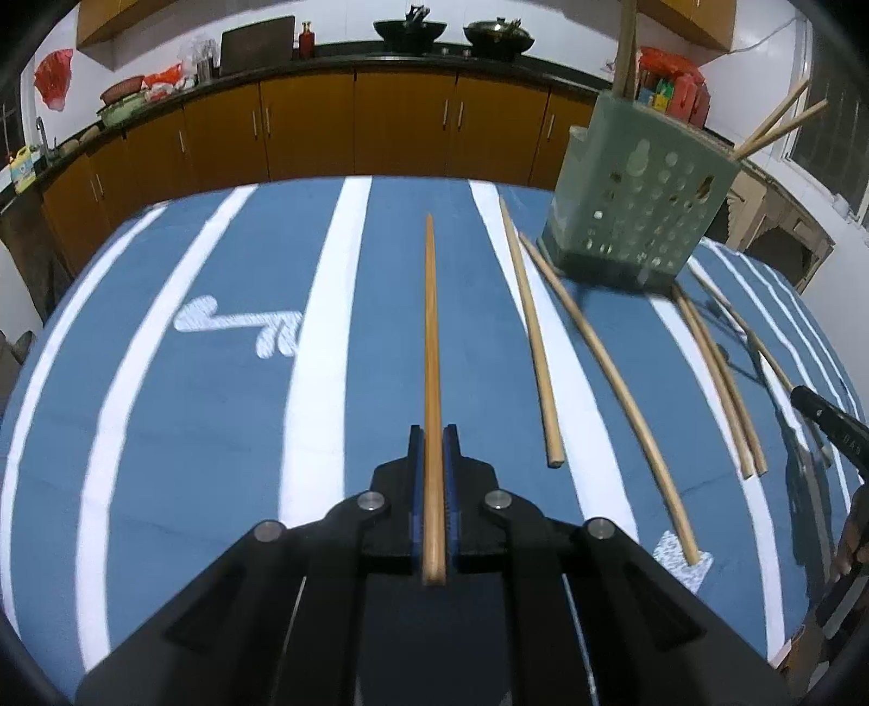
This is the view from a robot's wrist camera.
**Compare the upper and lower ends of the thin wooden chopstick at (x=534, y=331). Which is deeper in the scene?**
Upper.

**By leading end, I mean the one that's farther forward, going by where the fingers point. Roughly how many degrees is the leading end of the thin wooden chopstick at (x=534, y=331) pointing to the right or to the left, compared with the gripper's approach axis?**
4 degrees right.

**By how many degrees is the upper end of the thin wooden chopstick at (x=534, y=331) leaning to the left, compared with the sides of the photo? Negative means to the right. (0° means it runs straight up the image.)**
12

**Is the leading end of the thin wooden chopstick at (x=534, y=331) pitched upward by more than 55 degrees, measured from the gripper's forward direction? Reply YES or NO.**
NO

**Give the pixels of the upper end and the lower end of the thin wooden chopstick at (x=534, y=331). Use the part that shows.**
(x=500, y=198) and (x=556, y=467)

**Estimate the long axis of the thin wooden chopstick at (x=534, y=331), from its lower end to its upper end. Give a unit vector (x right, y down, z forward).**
(0.05, -0.76, 0.65)

